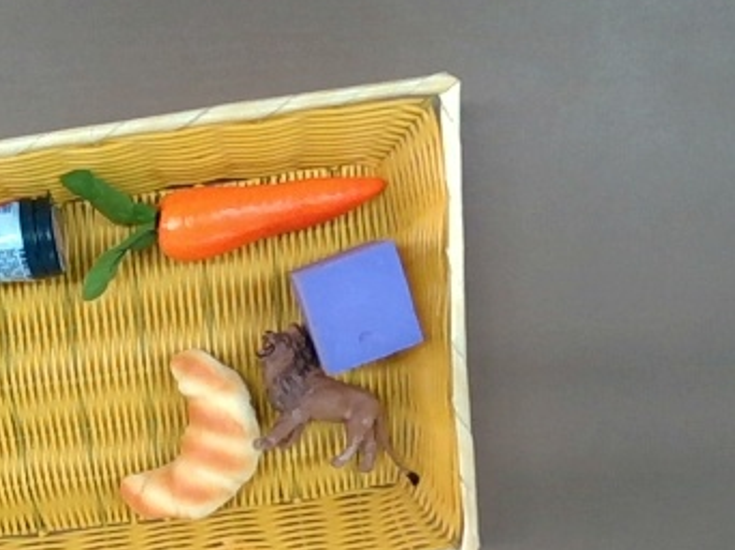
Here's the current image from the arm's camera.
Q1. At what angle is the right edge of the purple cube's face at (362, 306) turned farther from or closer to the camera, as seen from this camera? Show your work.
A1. Normal (right, down, forward): [0.04, 0.01, -1.00]
Result: farther from the camera by 2 deg

